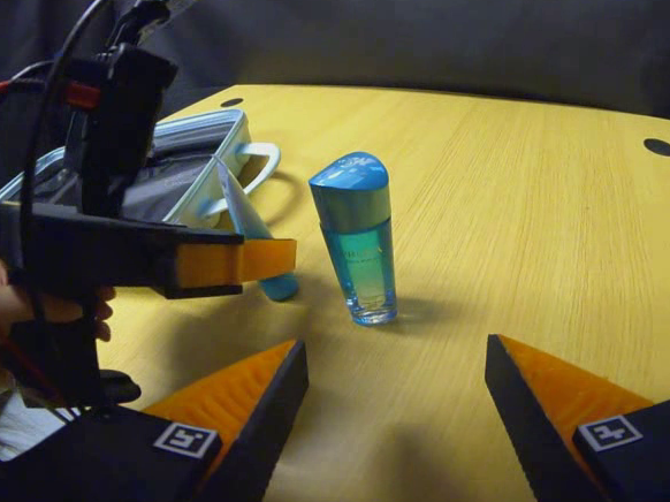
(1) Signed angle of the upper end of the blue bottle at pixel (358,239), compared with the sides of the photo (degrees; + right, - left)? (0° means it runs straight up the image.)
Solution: -9
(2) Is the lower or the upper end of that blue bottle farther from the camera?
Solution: Lower.
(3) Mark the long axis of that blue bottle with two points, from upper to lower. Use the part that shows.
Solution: (345,153) and (373,324)
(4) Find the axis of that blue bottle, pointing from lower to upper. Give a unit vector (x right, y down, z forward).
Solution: (-0.14, -0.71, -0.69)
